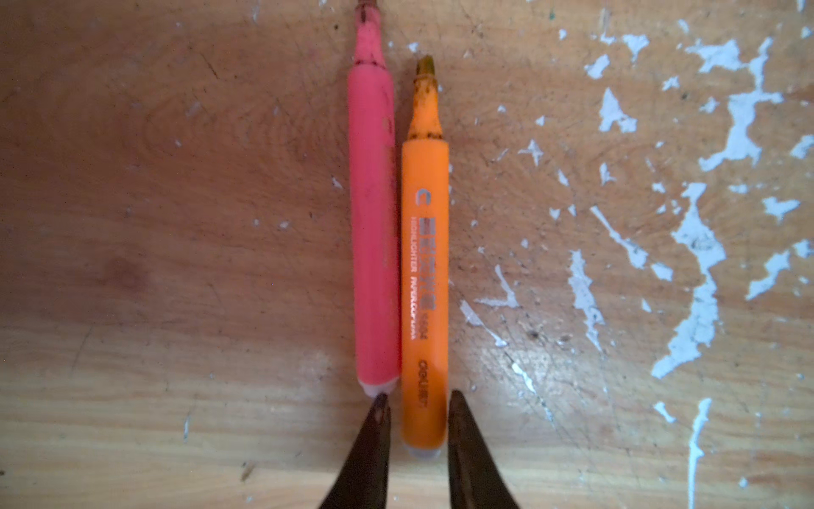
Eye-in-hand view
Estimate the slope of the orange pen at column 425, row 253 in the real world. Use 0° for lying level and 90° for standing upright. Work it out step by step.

Ends: upper column 427, row 56; lower column 423, row 457
Axis, lower to upper (right, down, forward): (0.01, -1.00, -0.07)
Up: (0.02, 0.10, -0.99)
Result: 2°.

